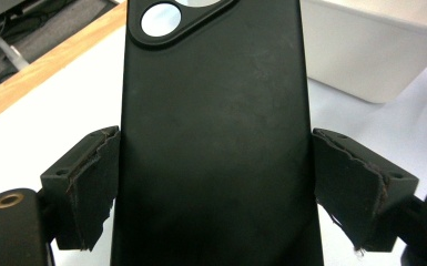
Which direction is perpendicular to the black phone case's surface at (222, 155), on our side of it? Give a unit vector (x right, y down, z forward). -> (0.01, -0.13, -0.99)
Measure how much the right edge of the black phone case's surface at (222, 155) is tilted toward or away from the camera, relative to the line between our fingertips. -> 4 degrees toward.
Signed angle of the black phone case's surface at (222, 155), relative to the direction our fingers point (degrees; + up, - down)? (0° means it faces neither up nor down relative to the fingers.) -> 25
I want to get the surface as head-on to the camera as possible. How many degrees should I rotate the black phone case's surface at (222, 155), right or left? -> Turn it 3 degrees left.
